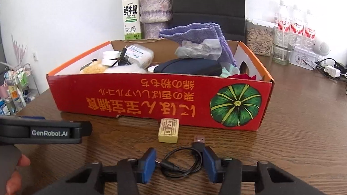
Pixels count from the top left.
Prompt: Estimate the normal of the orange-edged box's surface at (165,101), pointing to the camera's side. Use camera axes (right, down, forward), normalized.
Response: (-0.19, 0.54, -0.82)

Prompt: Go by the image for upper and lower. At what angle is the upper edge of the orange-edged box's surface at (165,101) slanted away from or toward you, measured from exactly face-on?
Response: Toward me by 35 degrees

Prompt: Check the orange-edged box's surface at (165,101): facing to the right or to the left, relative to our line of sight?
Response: To the left

